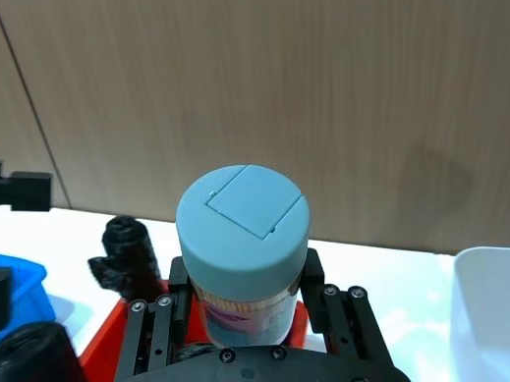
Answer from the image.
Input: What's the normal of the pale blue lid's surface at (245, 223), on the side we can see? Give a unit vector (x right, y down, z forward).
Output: (0.00, -0.68, -0.73)
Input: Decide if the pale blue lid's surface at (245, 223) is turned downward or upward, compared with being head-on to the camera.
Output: Upward.
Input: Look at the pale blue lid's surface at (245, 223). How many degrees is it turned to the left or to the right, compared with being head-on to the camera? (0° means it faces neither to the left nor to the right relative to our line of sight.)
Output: To the left by 1 deg.
